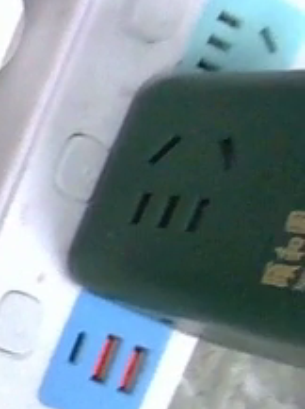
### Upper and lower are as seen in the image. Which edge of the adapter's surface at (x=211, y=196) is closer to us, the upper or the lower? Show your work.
Normal (right, down, forward): (-0.59, -0.32, -0.74)
Result: Lower.

